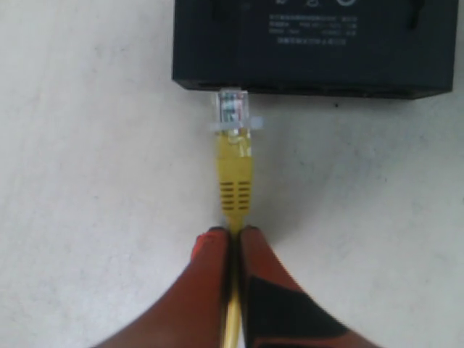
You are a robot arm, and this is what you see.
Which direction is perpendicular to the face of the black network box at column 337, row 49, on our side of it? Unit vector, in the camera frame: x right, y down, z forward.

[-0.03, 0.10, -0.99]

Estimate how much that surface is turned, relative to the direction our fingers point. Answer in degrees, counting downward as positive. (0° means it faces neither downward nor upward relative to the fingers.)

-17

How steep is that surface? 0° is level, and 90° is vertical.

1 degree

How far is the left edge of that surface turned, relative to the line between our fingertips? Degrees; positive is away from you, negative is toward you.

2

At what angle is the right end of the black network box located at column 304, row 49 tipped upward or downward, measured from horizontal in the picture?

1 degree downward

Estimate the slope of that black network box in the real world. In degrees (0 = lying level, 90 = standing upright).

1 degree

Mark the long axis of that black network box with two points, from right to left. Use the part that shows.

column 459, row 51 and column 172, row 47

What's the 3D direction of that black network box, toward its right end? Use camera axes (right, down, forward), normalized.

[1.00, 0.03, -0.04]

